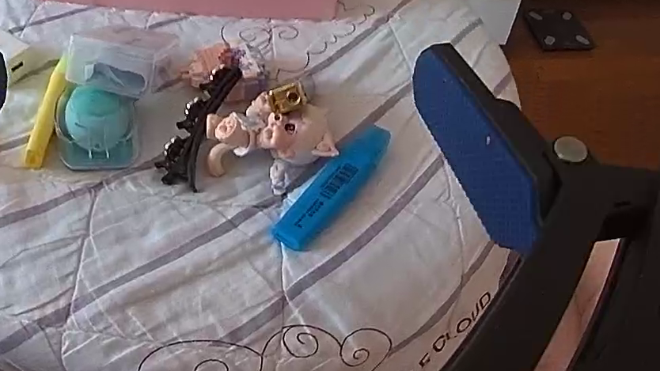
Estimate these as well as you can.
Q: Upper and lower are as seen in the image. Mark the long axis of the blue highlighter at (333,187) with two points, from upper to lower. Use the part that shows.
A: (382,127) and (281,244)
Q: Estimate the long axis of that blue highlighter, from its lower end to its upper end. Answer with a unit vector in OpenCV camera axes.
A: x=0.55, y=-0.66, z=0.51
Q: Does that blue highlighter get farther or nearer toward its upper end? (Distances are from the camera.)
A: farther
